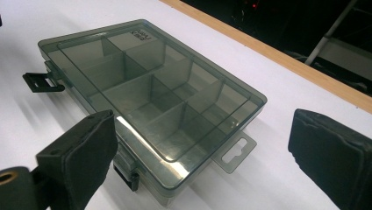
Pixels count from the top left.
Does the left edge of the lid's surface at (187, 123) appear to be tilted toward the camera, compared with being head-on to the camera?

Yes.

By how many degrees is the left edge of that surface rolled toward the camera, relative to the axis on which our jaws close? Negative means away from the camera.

11

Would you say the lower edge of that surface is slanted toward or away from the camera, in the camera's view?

Toward.

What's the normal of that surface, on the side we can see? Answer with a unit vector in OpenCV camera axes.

x=0.19, y=-0.72, z=-0.66

